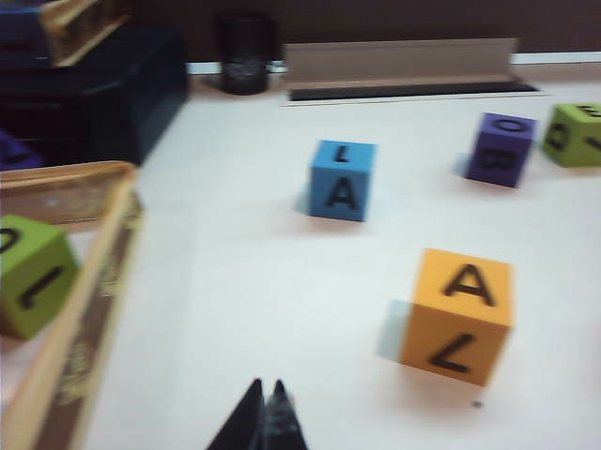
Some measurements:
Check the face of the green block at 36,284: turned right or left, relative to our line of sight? right
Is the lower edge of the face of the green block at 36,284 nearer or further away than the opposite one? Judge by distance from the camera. further away
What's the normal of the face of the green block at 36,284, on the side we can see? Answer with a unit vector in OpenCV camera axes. [0.92, 0.23, -0.32]
